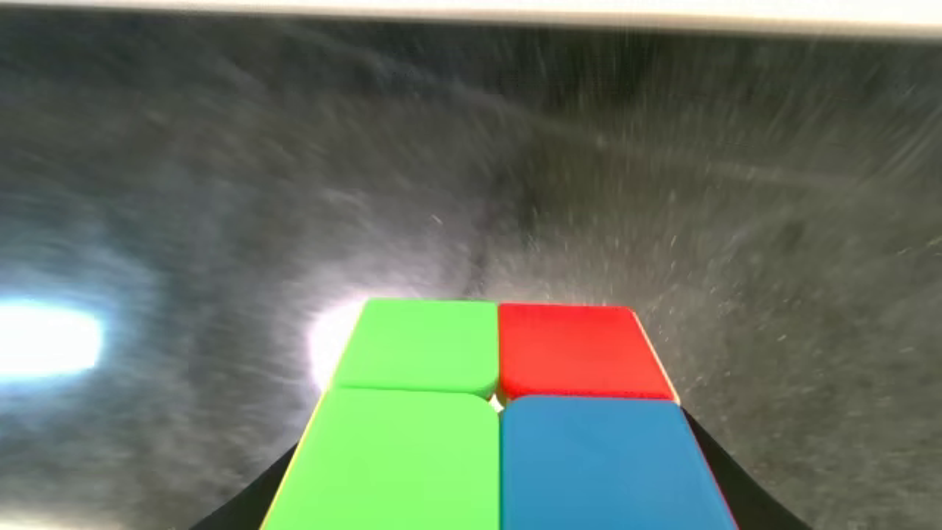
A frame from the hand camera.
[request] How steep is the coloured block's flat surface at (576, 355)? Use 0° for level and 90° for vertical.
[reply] 67°
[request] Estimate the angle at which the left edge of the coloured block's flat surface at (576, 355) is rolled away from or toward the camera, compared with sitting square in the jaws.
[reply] away by 1°
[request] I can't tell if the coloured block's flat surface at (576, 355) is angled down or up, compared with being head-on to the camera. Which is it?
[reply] up
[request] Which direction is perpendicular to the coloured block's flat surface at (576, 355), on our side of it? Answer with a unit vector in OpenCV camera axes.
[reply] (-0.01, -0.87, -0.50)
